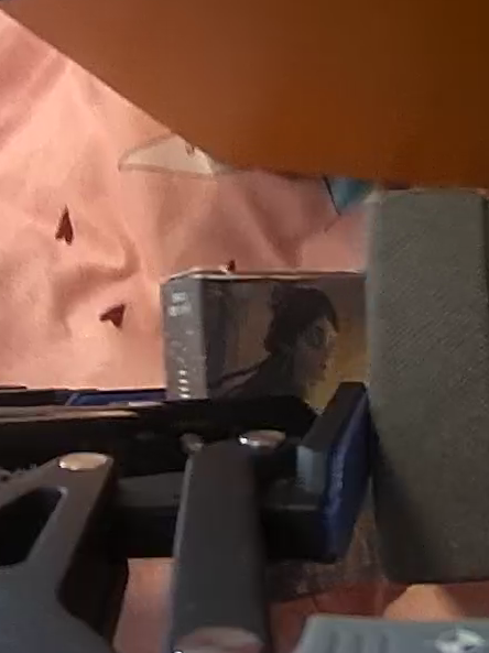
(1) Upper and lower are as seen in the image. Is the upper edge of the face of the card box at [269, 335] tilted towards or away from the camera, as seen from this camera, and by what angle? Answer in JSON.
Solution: {"direction": "towards", "degrees": 5}
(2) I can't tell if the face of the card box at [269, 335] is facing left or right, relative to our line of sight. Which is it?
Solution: Right
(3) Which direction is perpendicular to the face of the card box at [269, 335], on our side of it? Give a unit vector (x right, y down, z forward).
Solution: (0.31, 0.07, -0.95)
